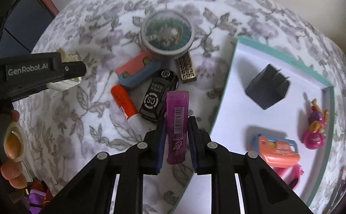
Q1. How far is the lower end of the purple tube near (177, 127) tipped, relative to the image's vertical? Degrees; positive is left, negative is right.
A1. 0

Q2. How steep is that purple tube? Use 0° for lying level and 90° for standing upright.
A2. 26 deg.

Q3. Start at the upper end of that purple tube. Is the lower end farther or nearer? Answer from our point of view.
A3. Farther.

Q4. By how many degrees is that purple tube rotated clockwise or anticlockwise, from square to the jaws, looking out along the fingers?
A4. 0 deg.

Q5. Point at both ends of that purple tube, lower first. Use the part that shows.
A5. (176, 164) and (177, 90)

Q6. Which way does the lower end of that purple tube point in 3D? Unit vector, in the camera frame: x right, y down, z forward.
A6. x=0.00, y=0.97, z=0.25

